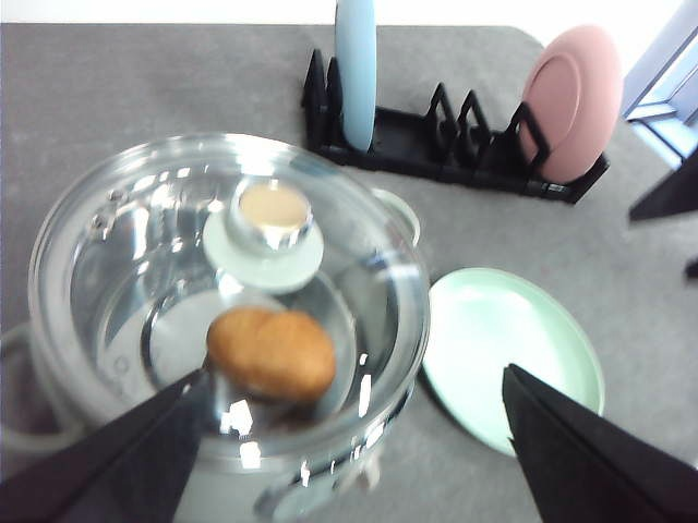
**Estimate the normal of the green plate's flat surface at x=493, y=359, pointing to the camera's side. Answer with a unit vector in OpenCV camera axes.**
[0.28, -0.62, -0.73]

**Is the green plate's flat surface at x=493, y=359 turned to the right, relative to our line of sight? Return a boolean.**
True

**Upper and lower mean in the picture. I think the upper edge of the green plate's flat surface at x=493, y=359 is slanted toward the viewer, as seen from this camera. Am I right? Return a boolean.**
False

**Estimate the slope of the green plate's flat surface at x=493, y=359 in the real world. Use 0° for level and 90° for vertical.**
2°

